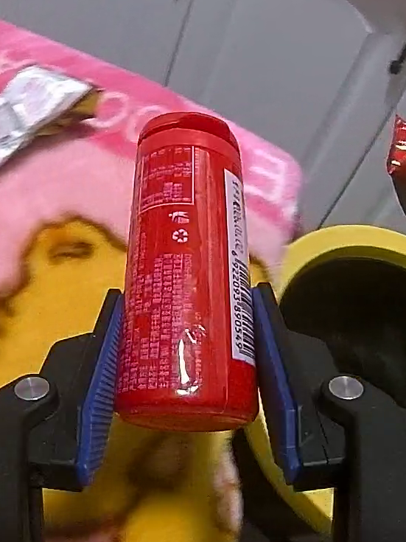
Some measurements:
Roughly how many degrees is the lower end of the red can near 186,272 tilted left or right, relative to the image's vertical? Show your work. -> Ends: lower 182,430; upper 189,112
Result: Left by 1°.
